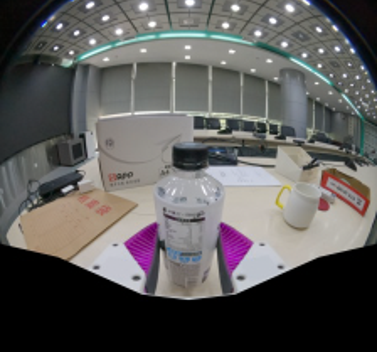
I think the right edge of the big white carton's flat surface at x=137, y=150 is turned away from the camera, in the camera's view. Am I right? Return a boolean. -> True
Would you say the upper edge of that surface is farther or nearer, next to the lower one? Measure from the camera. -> Nearer.
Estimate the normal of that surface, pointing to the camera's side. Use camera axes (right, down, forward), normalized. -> [0.47, 0.37, -0.80]
